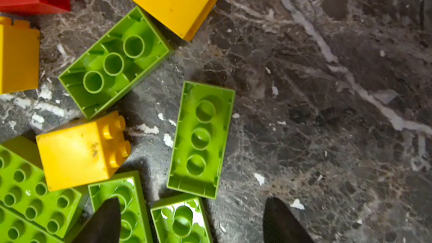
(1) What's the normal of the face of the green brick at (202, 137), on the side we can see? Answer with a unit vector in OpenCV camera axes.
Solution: (-0.09, 0.30, -0.95)
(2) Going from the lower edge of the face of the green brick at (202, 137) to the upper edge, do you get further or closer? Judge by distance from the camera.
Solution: Closer
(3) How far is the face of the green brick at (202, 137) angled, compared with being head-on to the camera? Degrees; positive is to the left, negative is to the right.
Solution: 9
